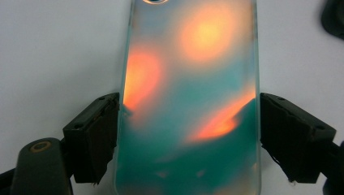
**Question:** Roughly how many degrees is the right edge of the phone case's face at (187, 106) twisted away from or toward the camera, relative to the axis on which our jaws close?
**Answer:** 1° toward

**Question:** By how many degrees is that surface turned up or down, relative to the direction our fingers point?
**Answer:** 28° up

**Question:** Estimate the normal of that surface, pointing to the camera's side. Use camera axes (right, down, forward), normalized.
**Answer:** x=-0.01, y=-0.17, z=-0.99

